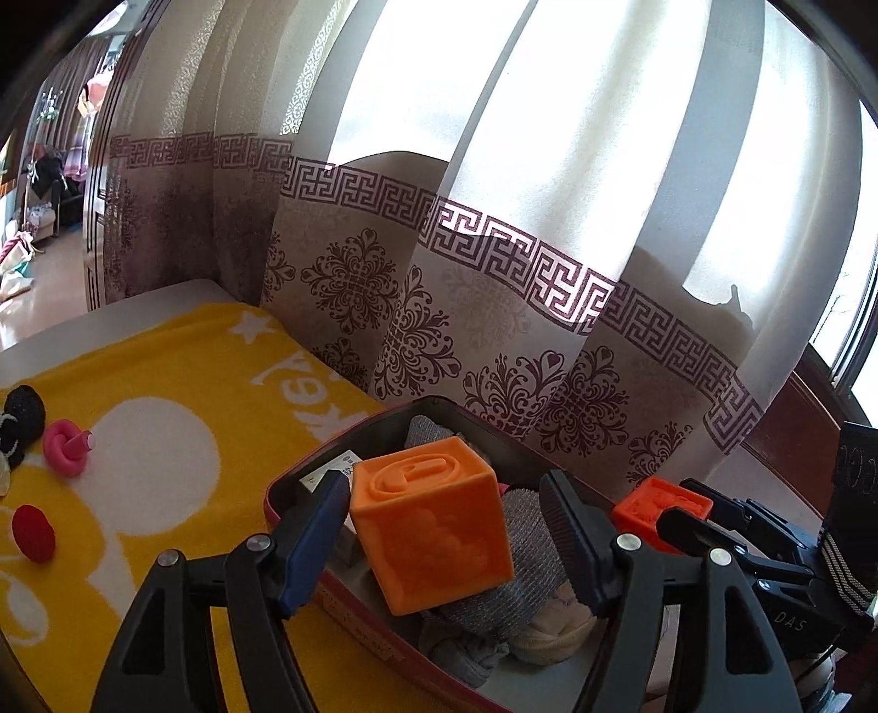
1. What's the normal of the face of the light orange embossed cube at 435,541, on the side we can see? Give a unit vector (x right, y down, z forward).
x=0.14, y=-0.03, z=-0.99
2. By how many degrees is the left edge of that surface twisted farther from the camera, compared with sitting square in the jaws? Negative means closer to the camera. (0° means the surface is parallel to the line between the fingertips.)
-9
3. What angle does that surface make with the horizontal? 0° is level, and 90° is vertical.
59°
